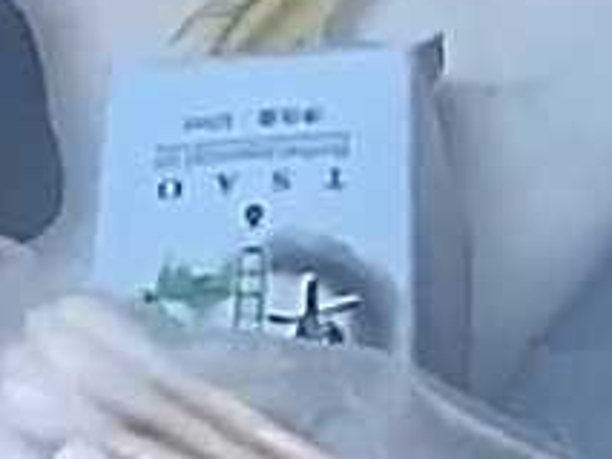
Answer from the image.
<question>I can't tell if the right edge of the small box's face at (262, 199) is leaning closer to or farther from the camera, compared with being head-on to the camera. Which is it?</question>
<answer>closer to the camera</answer>
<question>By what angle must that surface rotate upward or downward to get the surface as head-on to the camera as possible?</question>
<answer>turn it downward by 33°</answer>
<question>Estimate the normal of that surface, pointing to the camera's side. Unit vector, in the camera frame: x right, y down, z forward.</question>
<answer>(-0.16, -0.53, -0.83)</answer>
